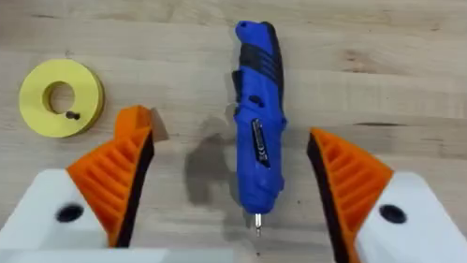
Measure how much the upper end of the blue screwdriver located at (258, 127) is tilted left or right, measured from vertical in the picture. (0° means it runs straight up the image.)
1° right.

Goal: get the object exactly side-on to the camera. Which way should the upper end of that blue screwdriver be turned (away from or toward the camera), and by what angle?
Turn it 8° toward the camera.

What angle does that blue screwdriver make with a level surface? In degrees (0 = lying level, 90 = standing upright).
3°.

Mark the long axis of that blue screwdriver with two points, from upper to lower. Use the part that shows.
(260, 20) and (257, 236)

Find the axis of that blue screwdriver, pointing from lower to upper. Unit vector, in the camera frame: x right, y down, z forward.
(0.03, -0.99, 0.11)

